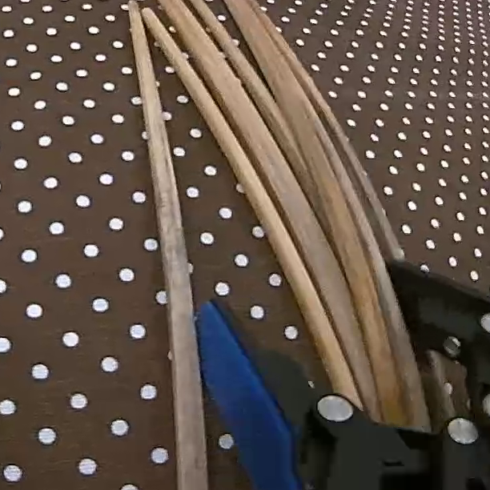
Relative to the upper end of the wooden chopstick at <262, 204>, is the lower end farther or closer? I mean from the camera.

Closer

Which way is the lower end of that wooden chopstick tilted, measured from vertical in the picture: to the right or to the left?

To the right

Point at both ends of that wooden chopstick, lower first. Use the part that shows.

<353, 409> and <145, 9>

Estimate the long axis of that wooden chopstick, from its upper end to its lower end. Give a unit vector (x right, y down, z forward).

(0.41, 0.84, -0.36)

